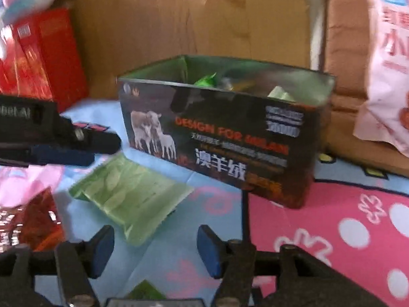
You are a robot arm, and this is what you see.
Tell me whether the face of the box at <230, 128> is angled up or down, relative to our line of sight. down
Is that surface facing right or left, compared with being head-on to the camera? left
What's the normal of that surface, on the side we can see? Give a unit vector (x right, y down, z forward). x=-0.55, y=0.45, z=-0.70
